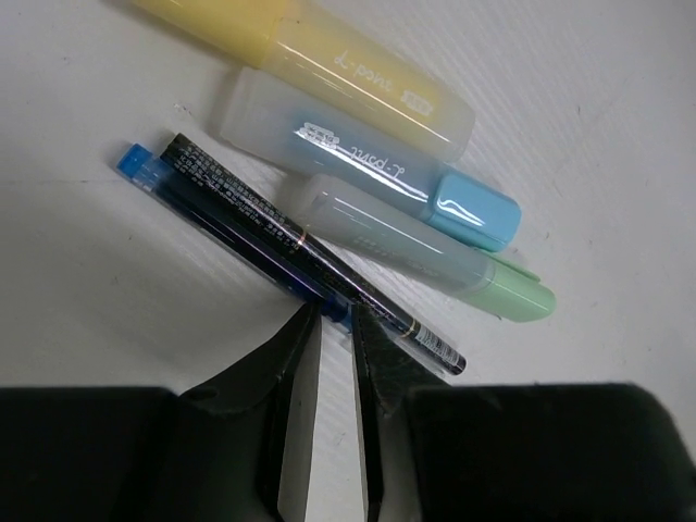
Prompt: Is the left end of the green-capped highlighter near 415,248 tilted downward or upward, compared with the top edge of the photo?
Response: Up.

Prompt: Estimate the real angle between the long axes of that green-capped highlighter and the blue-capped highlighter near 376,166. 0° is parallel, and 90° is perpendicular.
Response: 4 deg.

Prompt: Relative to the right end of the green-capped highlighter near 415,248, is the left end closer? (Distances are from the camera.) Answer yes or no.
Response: Yes.

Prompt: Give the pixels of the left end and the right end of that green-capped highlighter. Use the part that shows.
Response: 288,189 and 551,313

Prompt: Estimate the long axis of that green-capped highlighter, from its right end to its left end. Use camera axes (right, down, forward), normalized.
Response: [-0.83, -0.34, -0.44]

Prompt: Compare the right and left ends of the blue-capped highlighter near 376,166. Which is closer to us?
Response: Left.

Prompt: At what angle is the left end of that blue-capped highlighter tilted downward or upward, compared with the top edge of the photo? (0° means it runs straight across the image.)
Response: 26 deg up.

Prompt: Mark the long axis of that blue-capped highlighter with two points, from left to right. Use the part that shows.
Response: 231,97 and 515,233

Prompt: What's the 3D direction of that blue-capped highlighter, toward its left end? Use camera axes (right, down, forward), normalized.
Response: [-0.87, -0.31, -0.39]

